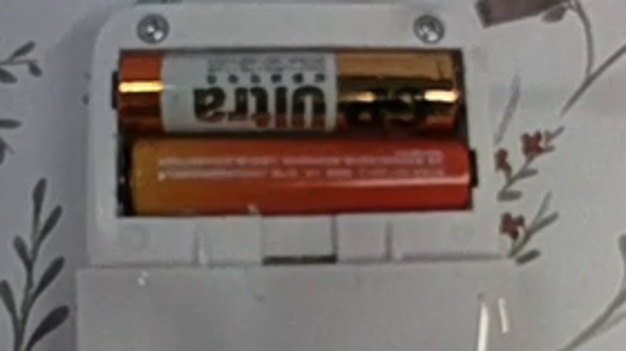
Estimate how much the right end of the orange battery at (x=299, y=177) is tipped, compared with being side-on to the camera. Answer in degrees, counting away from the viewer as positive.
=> 5
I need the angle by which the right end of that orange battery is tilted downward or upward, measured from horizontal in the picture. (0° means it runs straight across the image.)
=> 0°.
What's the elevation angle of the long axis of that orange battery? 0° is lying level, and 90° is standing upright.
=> 1°.
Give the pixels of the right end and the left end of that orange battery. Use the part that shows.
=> (x=472, y=176) and (x=126, y=179)
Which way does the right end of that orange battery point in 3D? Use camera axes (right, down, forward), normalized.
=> x=0.99, y=-0.01, z=0.10
